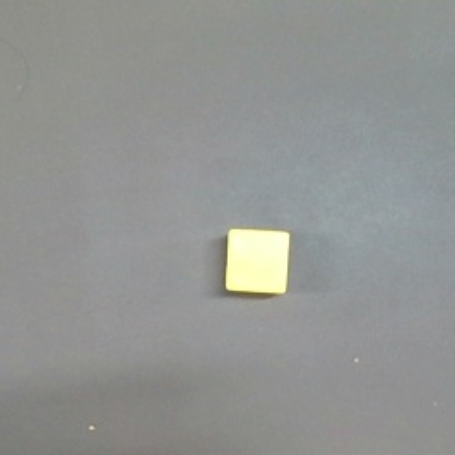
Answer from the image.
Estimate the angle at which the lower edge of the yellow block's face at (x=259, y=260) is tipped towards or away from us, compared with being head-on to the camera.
2° towards

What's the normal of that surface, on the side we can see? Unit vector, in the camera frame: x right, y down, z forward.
x=-0.02, y=-0.08, z=-1.00

